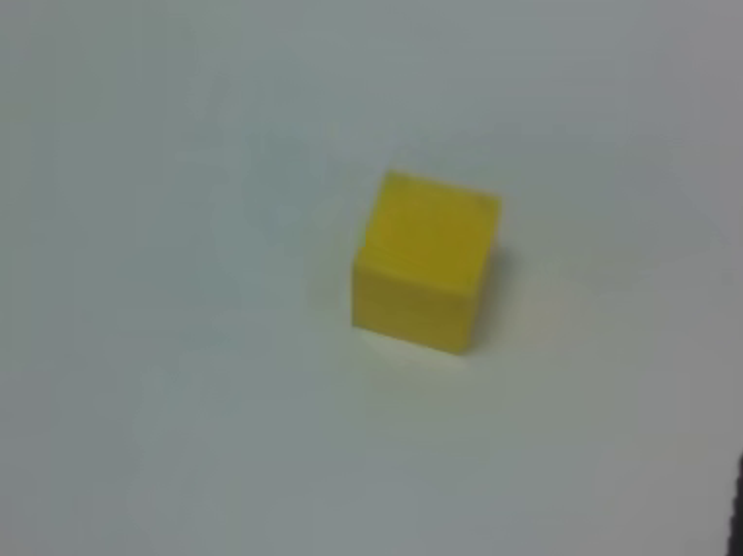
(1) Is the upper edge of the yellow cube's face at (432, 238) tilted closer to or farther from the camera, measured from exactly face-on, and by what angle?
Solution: 36° farther
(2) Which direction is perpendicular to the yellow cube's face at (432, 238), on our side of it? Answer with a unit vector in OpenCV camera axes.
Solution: x=0.03, y=-0.55, z=-0.83
